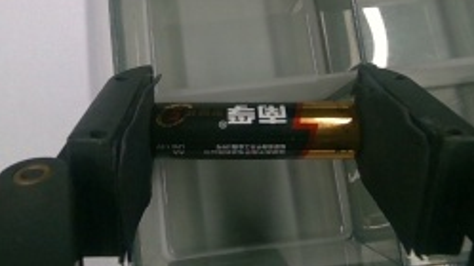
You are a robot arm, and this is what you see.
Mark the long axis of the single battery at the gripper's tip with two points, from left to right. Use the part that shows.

column 153, row 132 and column 357, row 131

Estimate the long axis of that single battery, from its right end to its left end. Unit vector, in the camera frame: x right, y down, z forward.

(-1.00, 0.01, 0.04)

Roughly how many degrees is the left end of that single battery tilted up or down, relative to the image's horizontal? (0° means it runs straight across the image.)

0 degrees

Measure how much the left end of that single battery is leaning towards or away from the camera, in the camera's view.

0 degrees

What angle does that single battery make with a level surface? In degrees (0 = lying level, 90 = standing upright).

4 degrees

